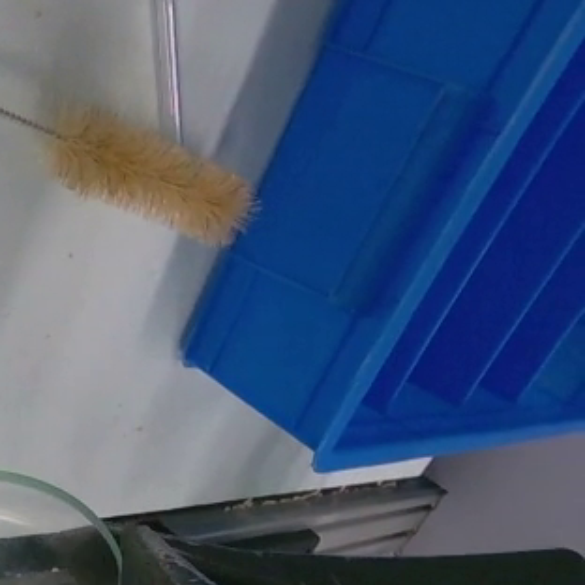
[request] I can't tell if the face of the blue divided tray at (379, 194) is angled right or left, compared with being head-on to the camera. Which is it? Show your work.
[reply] Normal (right, down, forward): (-0.58, -0.13, -0.80)
Result: left
